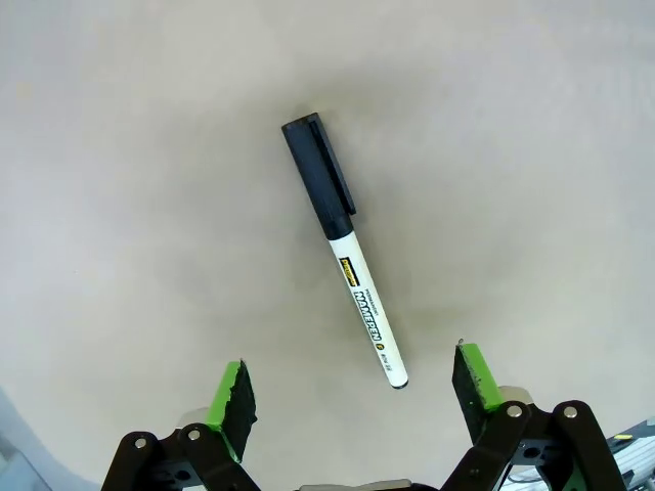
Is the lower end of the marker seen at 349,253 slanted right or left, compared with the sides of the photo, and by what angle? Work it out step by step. Ends: lower 400,388; upper 297,119
Result: right by 21°
